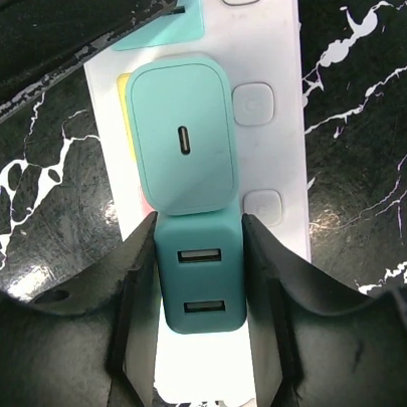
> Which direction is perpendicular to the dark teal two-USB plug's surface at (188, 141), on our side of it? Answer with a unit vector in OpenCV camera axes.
(-0.06, 0.33, -0.94)
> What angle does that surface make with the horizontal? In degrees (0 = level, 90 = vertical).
5°.
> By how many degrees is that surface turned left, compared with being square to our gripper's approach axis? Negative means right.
3
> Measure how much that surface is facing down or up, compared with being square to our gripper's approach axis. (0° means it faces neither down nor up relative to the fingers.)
Up by 35°.
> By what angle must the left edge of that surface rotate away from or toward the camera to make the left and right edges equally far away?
Turn it toward the camera by 6°.
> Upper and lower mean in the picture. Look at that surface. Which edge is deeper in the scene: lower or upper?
The lower edge.
